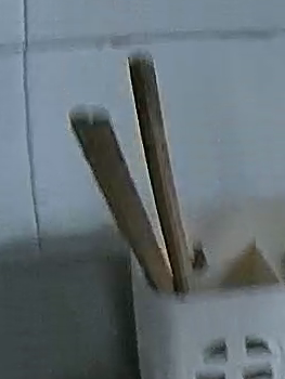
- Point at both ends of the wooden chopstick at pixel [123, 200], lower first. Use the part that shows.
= [167, 293] and [83, 105]
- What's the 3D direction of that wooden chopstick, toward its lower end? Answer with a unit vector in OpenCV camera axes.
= x=0.28, y=0.66, z=0.70
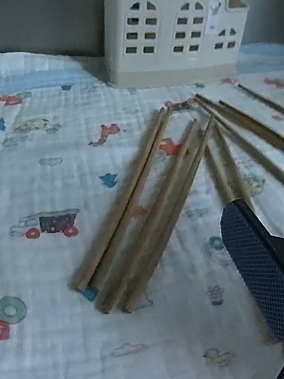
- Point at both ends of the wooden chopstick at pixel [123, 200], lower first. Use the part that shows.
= [77, 290] and [166, 108]
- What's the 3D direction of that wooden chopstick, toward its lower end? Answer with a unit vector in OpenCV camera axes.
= x=-0.30, y=0.69, z=-0.66
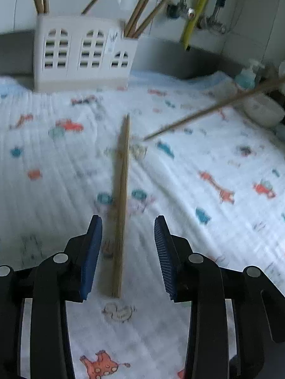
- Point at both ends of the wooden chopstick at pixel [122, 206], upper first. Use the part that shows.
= [128, 114] and [116, 297]
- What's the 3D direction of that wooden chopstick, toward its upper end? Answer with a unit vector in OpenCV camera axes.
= x=-0.02, y=-0.77, z=0.64
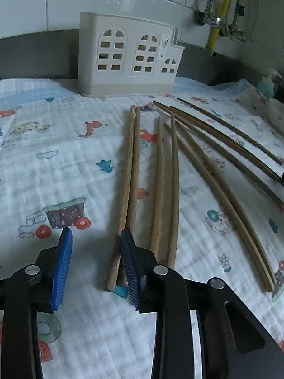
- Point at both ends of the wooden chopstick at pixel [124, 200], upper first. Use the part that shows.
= [133, 108] and [110, 291]
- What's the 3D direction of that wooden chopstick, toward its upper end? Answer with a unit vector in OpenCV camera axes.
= x=0.03, y=-0.76, z=0.65
